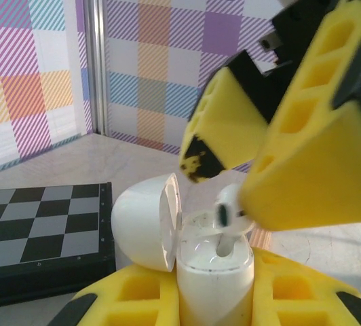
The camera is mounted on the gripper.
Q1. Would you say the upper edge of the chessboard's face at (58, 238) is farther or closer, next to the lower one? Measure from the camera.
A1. Farther.

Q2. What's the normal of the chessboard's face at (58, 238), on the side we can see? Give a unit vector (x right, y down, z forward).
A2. (0.08, -0.89, -0.45)

